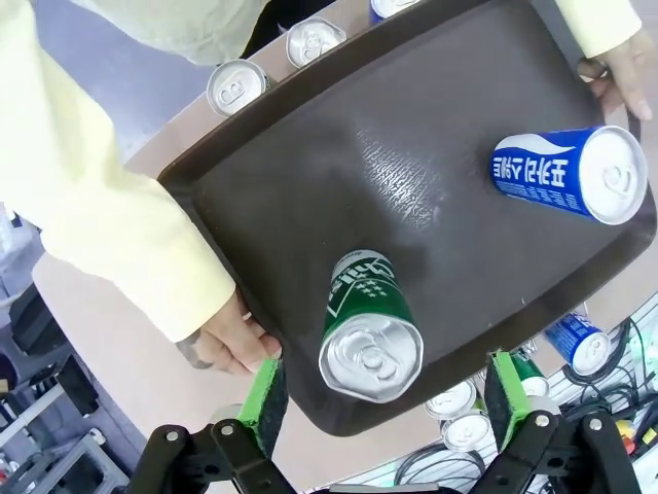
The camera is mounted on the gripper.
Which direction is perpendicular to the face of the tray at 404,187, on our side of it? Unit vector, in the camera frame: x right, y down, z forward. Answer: [-0.06, 0.25, -0.97]
